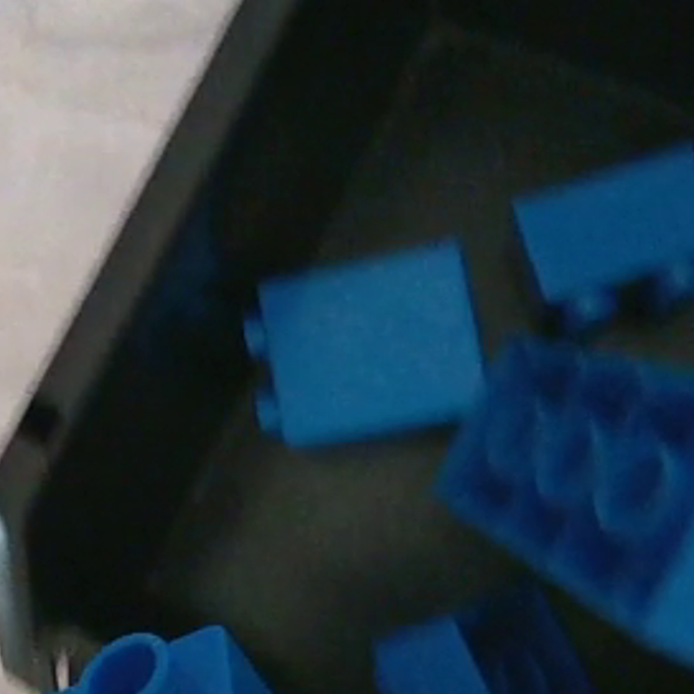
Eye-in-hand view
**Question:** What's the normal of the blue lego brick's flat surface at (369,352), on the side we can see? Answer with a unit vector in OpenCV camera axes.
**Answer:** [-0.15, -0.19, -0.97]

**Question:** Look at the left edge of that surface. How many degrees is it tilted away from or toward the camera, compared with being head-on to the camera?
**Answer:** 8 deg away

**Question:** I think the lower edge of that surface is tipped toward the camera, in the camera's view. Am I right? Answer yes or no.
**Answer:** yes

